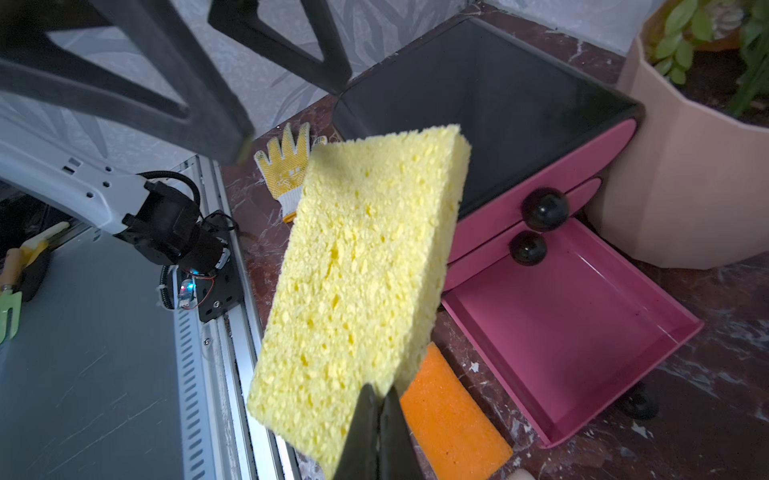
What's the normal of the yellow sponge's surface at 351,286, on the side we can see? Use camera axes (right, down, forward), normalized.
x=-0.54, y=-0.25, z=-0.81
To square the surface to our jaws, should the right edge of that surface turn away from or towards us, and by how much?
Turn it 34° away from us
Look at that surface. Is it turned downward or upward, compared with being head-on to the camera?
Up
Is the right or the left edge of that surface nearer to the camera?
Right
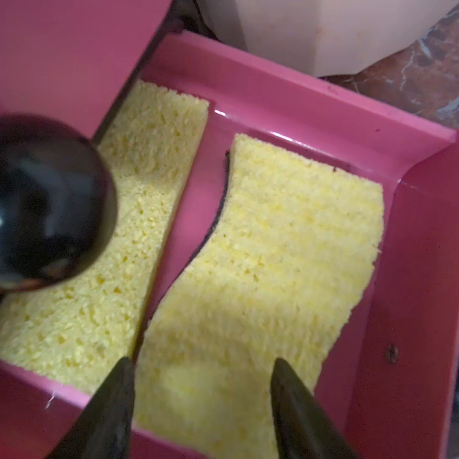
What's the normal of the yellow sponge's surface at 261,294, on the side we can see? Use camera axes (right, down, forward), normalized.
x=0.11, y=-0.17, z=-0.98
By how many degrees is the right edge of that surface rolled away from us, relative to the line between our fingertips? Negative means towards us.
0
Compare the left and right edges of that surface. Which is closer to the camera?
Left
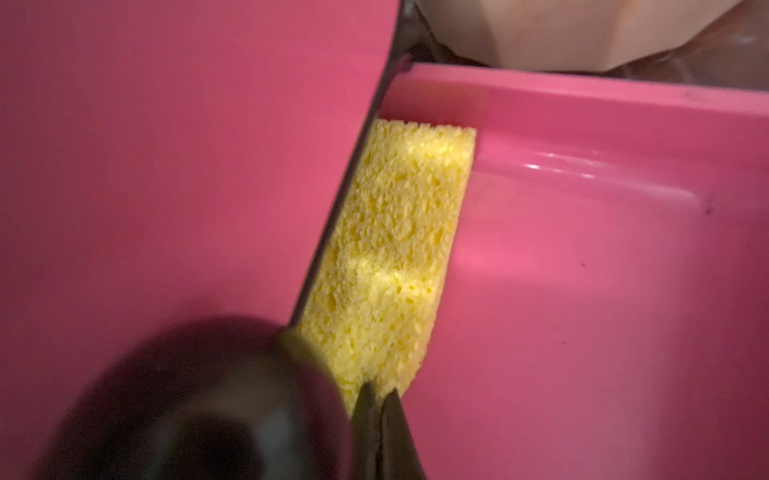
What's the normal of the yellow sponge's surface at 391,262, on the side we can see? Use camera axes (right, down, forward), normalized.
x=-0.23, y=-0.22, z=-0.95
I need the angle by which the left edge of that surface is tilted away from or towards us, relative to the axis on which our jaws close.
15° away
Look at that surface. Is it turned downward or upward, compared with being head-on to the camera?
Up
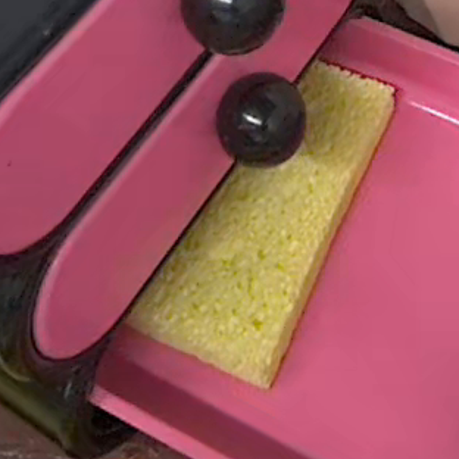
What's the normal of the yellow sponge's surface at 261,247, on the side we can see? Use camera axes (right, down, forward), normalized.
x=-0.13, y=-0.44, z=-0.89
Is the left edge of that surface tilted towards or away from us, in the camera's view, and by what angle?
7° away
